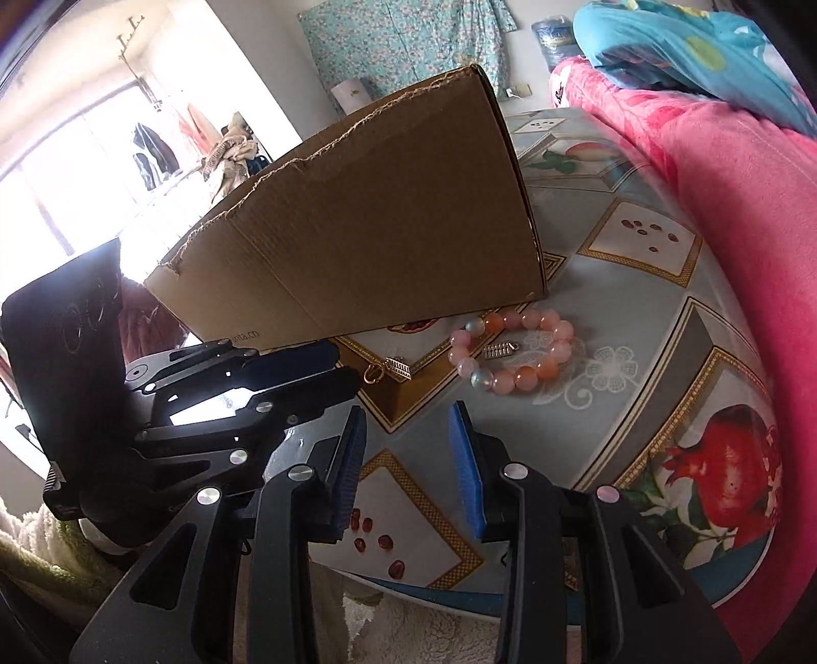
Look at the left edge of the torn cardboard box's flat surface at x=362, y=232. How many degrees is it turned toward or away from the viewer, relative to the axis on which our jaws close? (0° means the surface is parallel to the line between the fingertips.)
Away by 10 deg.
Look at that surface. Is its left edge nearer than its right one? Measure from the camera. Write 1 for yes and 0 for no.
0
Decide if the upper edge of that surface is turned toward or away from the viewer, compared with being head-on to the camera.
Toward.
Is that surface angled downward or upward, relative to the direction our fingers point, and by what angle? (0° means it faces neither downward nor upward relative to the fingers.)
Down by 38 deg.
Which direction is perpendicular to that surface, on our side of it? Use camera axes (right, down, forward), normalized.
[-0.16, 0.78, -0.61]
